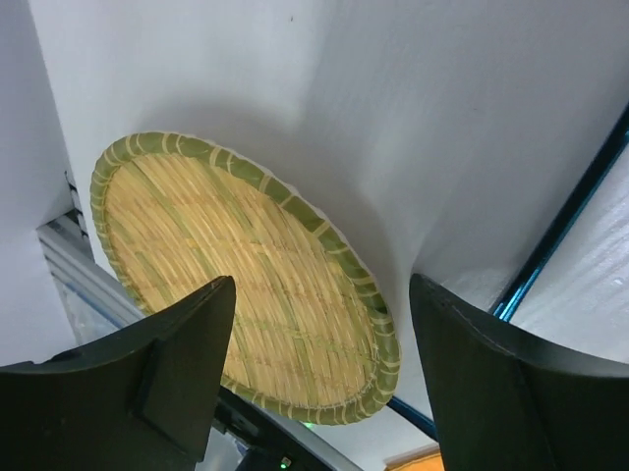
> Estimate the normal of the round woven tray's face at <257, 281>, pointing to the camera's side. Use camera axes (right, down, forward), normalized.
x=-0.44, y=0.52, z=-0.73
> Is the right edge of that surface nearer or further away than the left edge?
Nearer
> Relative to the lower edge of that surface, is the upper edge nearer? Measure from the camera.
Yes
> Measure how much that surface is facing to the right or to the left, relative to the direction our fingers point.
25 degrees to the left
